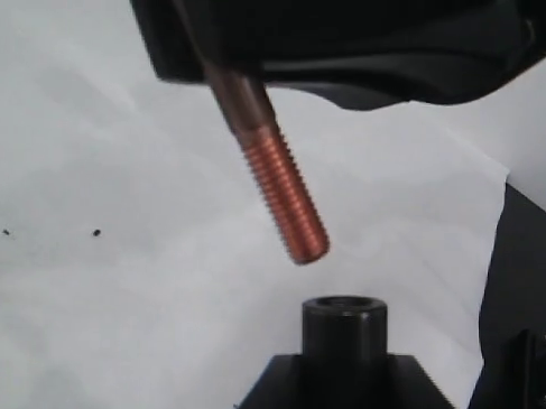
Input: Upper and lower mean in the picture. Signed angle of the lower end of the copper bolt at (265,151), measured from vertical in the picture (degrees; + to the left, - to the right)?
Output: -25
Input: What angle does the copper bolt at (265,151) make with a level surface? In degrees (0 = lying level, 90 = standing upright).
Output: 30°.
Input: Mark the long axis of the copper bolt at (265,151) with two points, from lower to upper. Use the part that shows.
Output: (315,260) and (209,30)
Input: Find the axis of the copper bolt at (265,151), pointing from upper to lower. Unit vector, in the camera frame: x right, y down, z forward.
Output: x=0.42, y=0.90, z=0.10
